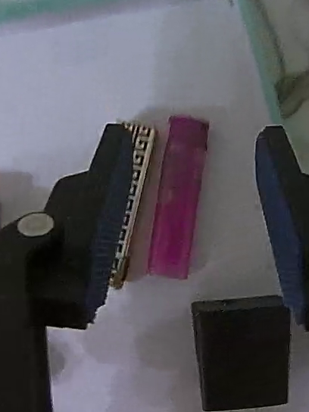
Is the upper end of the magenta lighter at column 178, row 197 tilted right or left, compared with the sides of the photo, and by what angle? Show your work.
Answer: Ends: upper column 190, row 116; lower column 166, row 277
Result: Right by 8 deg
